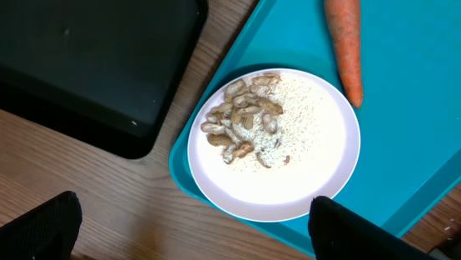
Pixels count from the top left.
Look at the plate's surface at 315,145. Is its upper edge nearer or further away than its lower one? nearer
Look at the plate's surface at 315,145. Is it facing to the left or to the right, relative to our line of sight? right
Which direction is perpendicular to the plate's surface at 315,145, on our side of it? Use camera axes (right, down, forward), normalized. x=0.09, y=0.41, z=-0.91
